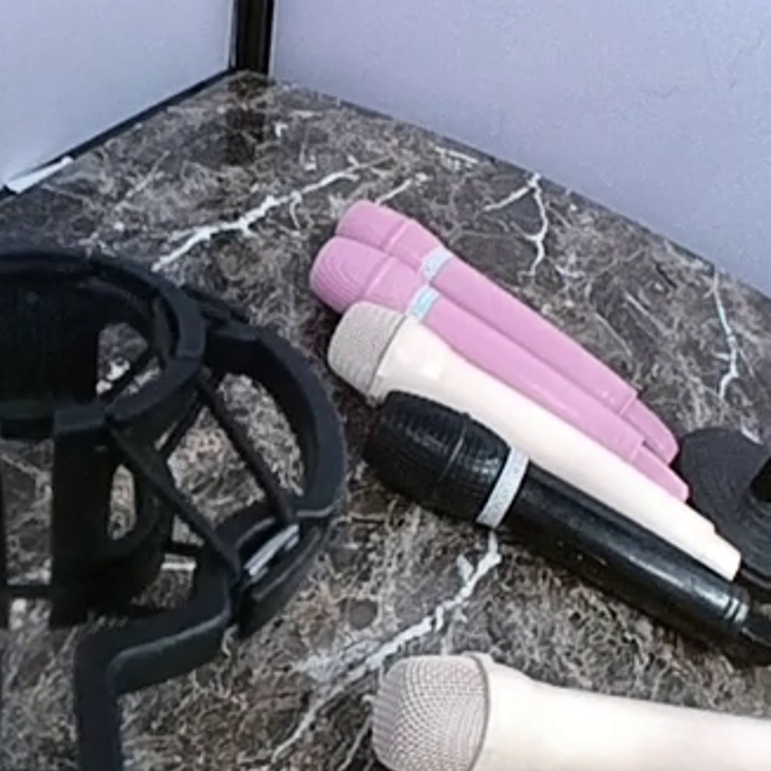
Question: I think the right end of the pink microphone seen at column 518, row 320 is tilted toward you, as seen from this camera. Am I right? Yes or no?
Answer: Yes

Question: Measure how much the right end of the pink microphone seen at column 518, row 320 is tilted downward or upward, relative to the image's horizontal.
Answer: 36 degrees down

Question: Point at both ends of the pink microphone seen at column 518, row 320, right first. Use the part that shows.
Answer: column 678, row 449 and column 348, row 206

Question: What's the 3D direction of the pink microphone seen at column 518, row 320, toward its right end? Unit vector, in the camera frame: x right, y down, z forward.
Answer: (0.77, 0.57, -0.27)

